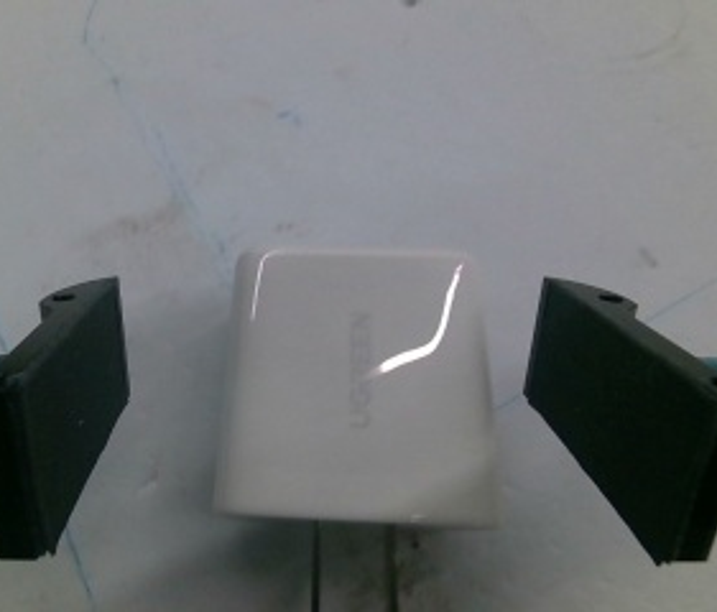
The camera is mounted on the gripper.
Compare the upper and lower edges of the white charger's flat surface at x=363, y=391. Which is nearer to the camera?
The lower edge
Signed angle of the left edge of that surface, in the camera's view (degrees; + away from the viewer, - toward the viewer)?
-8
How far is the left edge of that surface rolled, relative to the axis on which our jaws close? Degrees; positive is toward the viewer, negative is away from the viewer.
-1
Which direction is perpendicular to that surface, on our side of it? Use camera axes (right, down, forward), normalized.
x=0.12, y=-0.41, z=-0.90
